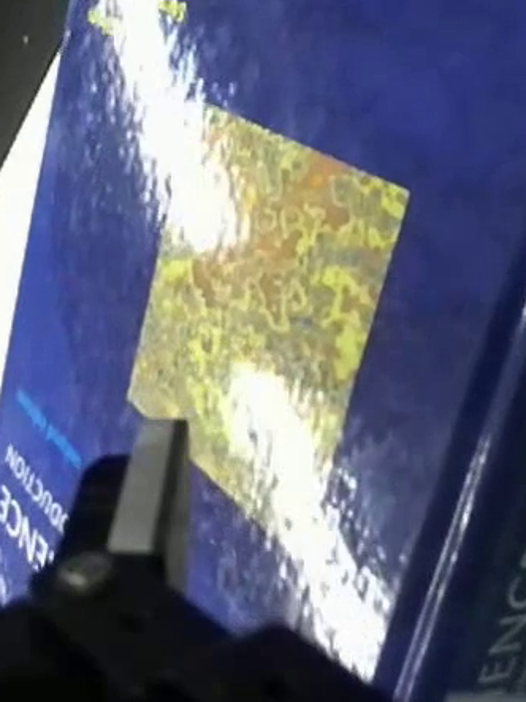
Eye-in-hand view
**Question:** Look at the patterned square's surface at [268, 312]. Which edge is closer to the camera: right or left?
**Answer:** the right edge

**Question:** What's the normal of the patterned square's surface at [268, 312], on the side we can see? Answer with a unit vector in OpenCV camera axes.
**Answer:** (-0.80, -0.01, -0.60)

